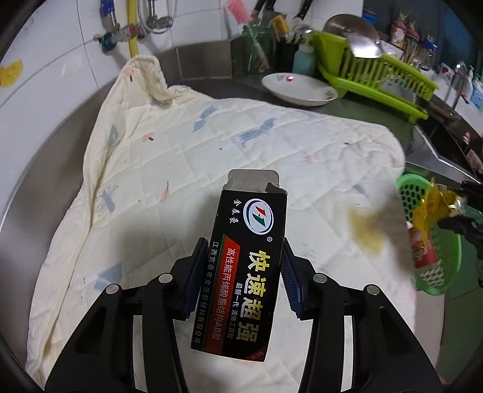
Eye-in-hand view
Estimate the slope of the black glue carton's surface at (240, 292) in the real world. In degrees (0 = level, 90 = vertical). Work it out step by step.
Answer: Normal (right, down, forward): x=-0.07, y=-0.58, z=-0.81
Up: x=-0.02, y=-0.56, z=-0.83
Result: 3°
